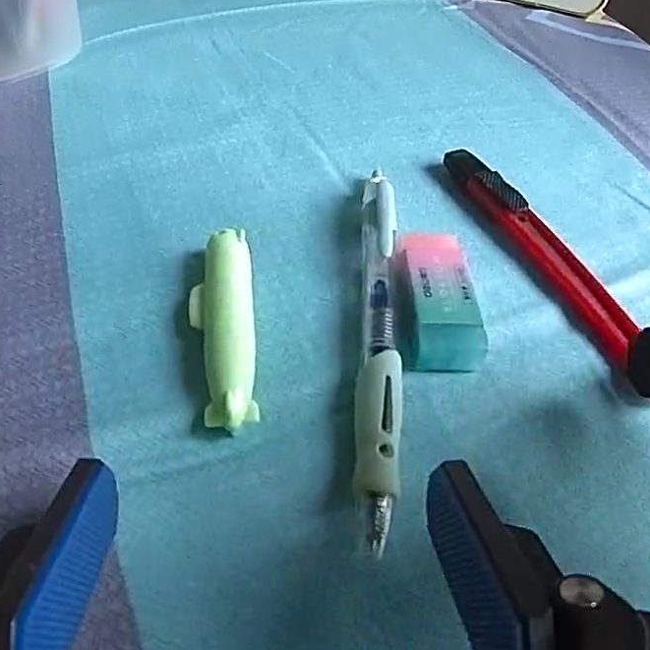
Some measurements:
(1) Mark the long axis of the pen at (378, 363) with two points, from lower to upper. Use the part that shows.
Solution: (375, 556) and (374, 170)
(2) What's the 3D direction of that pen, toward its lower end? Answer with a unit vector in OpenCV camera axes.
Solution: x=-0.05, y=0.76, z=-0.65
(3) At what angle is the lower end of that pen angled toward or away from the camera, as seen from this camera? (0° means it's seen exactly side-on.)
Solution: Toward by 42 degrees
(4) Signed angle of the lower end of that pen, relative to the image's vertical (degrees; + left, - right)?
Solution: 0
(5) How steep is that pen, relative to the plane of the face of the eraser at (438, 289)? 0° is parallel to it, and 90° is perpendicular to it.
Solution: 0 degrees
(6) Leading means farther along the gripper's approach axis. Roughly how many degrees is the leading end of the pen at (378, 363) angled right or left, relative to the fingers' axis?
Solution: Right by 7 degrees
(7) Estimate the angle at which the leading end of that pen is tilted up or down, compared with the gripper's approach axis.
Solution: Up by 34 degrees
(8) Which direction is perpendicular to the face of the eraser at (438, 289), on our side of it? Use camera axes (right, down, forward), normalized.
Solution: x=0.09, y=-0.64, z=-0.76
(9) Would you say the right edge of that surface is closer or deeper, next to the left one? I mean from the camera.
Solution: Deeper
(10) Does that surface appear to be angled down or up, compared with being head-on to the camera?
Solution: Up
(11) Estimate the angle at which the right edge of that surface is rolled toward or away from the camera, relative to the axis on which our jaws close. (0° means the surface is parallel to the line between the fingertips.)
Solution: Away by 1 degree
